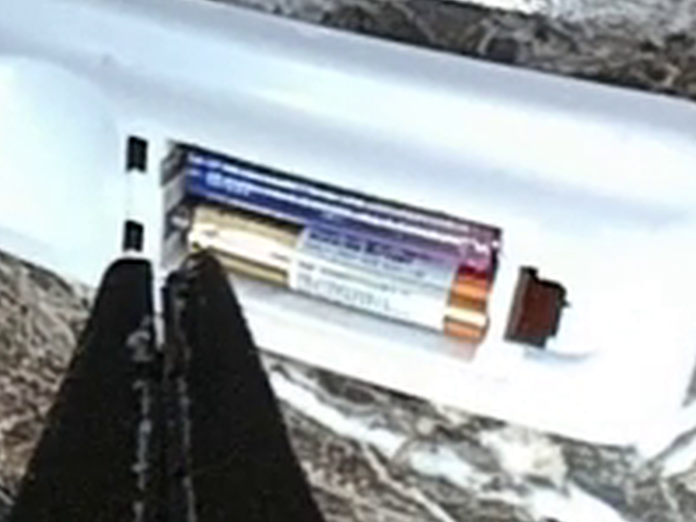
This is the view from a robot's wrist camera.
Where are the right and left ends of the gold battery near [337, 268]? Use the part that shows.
[492, 307] and [184, 223]
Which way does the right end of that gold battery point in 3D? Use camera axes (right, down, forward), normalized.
[0.92, 0.26, -0.29]
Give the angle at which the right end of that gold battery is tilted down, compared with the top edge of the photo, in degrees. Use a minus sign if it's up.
15
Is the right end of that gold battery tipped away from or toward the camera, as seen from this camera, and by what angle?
Toward the camera by 18°
